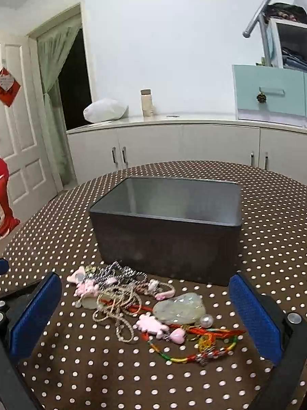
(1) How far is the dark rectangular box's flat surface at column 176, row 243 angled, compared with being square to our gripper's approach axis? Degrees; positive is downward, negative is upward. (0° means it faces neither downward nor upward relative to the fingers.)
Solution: 17
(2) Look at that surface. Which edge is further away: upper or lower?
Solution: lower
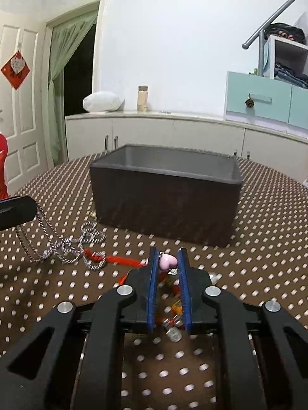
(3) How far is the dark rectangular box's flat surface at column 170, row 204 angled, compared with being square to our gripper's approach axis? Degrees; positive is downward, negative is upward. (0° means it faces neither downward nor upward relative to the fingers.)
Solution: 14
